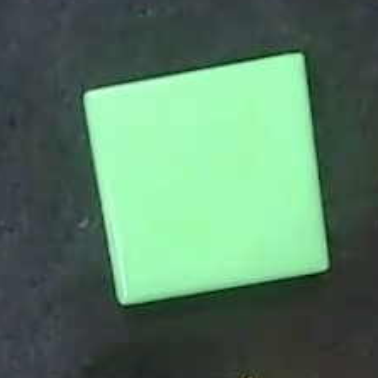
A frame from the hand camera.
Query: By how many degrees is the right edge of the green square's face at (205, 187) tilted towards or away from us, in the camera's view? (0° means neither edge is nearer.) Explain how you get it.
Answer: Normal (right, down, forward): (0.12, 0.03, -0.99)
Result: away by 8 degrees
